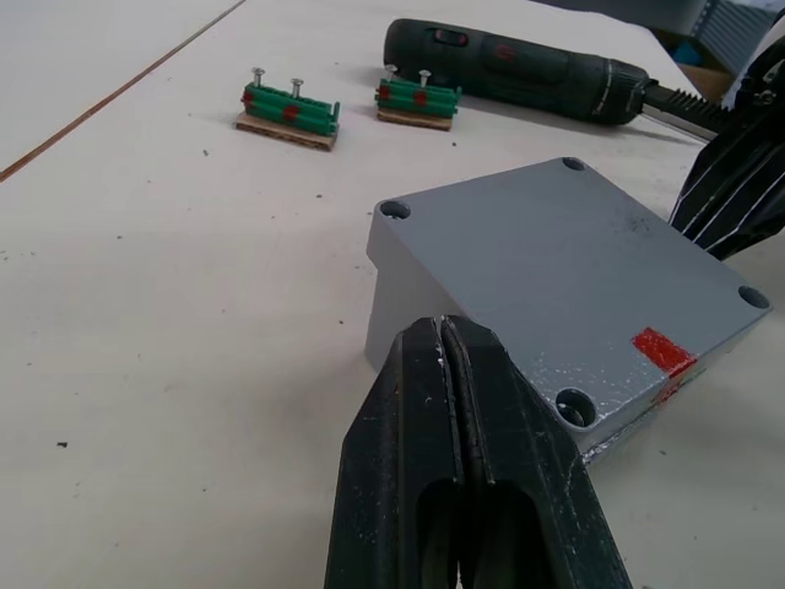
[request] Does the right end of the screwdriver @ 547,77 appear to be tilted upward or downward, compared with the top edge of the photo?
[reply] Downward
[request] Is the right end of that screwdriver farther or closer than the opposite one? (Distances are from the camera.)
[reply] Farther
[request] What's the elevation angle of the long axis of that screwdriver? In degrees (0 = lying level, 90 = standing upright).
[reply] 1°
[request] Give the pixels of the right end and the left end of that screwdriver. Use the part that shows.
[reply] 727,119 and 385,39
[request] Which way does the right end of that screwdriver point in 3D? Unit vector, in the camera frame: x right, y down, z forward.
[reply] (0.98, 0.18, 0.09)
